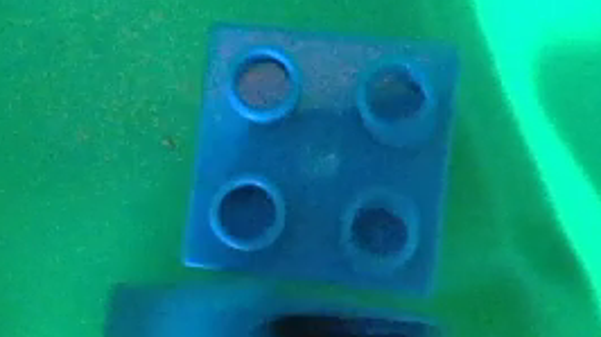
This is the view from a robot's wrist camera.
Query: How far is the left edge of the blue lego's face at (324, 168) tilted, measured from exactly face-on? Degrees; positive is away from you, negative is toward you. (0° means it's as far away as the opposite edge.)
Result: -2
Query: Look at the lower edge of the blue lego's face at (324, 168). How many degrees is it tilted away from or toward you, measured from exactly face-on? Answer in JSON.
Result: {"direction": "away", "degrees": 4}
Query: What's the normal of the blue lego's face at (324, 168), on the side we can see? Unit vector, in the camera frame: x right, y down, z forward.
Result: (0.01, 0.07, -1.00)
